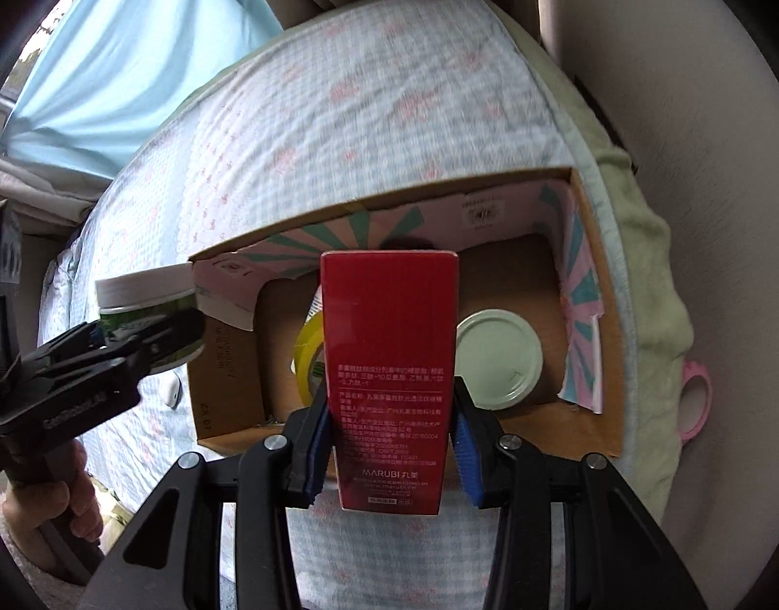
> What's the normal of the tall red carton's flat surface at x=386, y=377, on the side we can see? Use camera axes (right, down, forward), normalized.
x=-0.09, y=0.14, z=-0.99
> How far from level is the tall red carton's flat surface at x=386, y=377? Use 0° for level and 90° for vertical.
20°
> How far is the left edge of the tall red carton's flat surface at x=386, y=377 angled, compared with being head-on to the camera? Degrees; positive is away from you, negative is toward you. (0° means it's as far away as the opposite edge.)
6
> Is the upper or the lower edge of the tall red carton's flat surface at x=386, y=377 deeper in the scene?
lower
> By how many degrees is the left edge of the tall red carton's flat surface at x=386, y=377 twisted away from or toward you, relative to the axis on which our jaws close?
6° away
